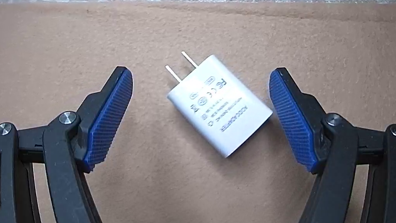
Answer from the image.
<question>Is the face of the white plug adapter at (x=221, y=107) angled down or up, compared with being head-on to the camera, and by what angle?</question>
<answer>6° up.</answer>
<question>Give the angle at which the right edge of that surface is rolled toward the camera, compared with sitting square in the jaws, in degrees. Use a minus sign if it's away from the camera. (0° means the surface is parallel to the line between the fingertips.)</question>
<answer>10</answer>
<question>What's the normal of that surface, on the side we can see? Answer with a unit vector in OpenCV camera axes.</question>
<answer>(-0.17, -0.09, -0.98)</answer>
